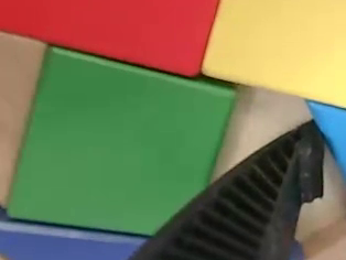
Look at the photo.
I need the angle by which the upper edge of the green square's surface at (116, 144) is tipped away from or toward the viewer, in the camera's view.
21° toward.
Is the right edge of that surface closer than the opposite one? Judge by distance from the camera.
Yes.
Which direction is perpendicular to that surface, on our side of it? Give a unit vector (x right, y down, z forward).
[-0.09, 0.32, -0.94]
